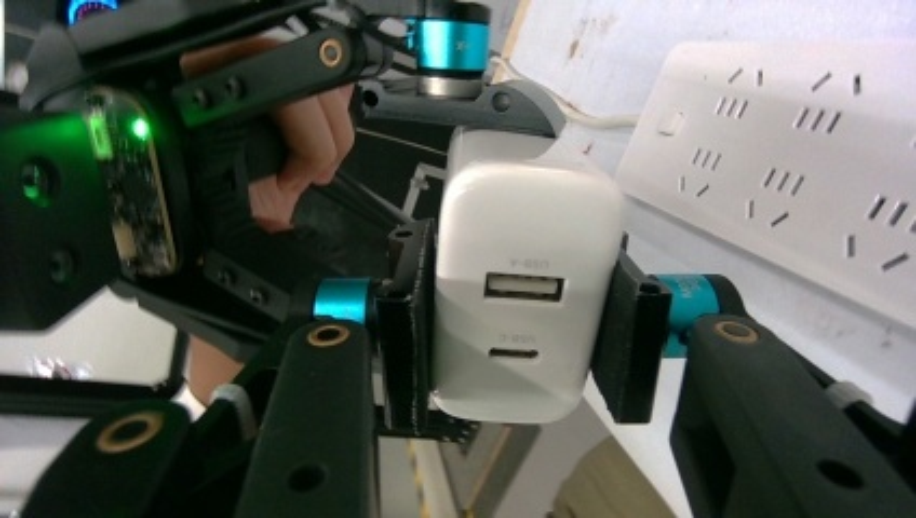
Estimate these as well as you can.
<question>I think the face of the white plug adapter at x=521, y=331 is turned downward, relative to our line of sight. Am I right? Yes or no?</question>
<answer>Yes.</answer>
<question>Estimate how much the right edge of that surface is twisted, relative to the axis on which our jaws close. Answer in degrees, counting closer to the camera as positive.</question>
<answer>1</answer>
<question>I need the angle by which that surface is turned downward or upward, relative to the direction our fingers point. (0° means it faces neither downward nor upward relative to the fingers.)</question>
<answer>3 degrees down.</answer>
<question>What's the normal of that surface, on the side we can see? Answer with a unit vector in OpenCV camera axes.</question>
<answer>(-0.01, 0.36, -0.93)</answer>
